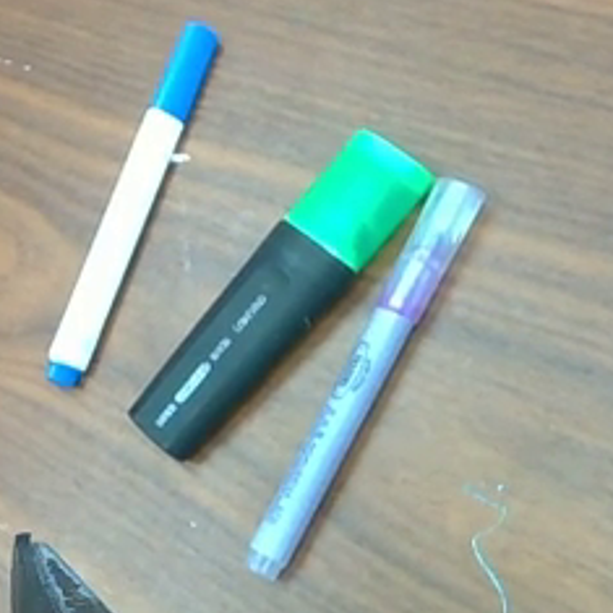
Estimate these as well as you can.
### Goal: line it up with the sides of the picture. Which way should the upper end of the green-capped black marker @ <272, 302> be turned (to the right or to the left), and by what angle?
turn it left by 40°

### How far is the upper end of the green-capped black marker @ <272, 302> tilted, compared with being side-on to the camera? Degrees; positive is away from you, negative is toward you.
-1

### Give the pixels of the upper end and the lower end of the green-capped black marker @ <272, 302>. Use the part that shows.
<400, 149> and <155, 442>

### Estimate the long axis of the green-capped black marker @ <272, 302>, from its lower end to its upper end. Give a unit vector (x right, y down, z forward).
x=0.63, y=-0.78, z=0.00

